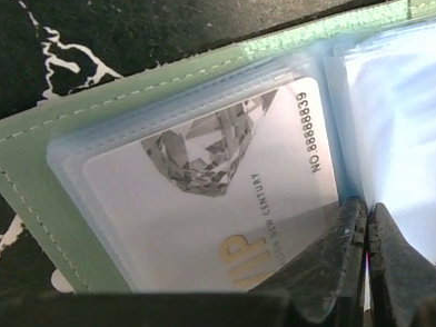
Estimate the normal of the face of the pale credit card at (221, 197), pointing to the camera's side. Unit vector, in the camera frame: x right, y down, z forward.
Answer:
(0.24, 0.48, -0.84)
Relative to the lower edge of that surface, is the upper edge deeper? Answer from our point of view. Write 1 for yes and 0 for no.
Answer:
0
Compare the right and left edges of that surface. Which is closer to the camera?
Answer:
Left.
